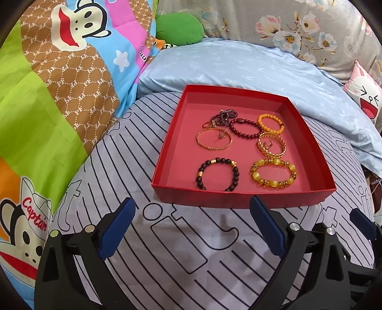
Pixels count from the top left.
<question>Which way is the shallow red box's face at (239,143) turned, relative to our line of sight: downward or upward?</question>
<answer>Up.</answer>
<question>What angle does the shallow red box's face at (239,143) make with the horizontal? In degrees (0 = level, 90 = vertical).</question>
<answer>1 deg.</answer>
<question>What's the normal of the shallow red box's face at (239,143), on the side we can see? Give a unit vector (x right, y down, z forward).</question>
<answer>(-0.04, -0.63, -0.77)</answer>
